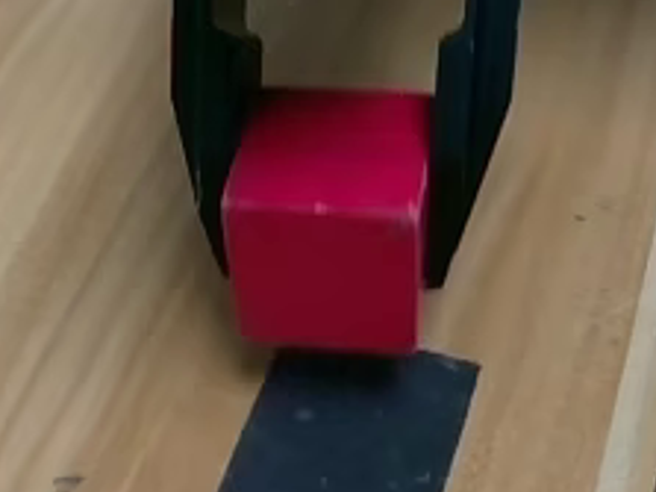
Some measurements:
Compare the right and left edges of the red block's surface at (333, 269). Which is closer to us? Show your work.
Normal (right, down, forward): x=-0.18, y=0.61, z=-0.77
Result: Right
